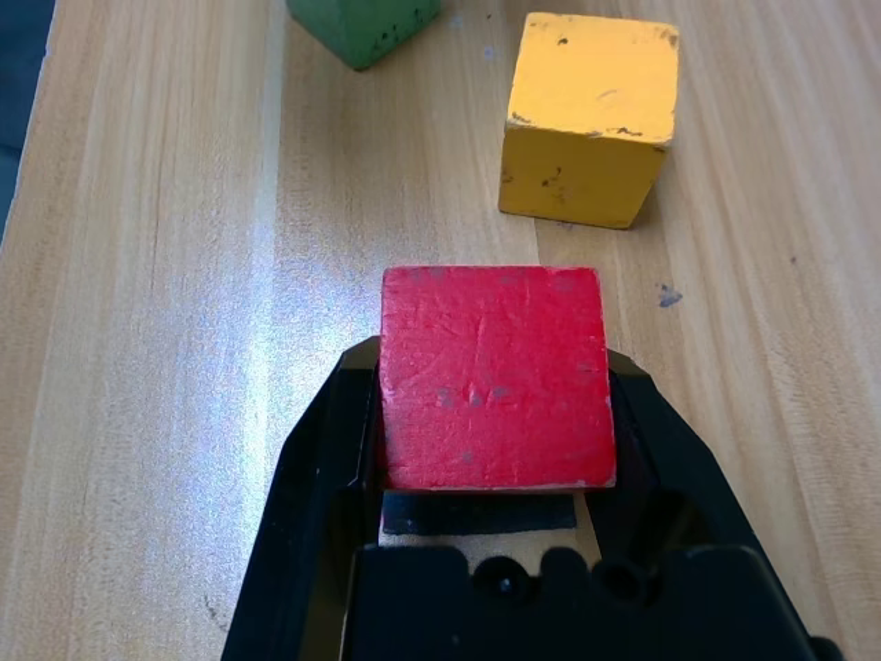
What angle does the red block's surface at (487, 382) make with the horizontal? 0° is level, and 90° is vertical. 5°
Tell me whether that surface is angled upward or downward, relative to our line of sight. up
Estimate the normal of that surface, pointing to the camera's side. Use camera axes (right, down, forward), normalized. (0.01, -0.27, -0.96)
